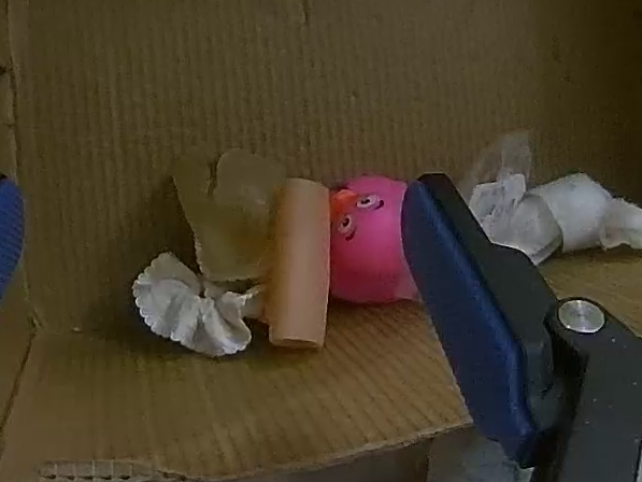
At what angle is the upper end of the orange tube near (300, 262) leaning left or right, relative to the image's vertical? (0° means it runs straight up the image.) 4 degrees right
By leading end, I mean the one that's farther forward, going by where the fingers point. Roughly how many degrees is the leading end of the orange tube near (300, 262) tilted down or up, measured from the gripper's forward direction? 42 degrees up
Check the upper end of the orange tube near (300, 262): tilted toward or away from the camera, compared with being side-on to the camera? away
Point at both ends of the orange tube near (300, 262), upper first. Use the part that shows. (305, 178) and (295, 346)
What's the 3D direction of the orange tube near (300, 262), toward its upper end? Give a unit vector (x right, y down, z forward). x=0.03, y=-0.97, z=0.22
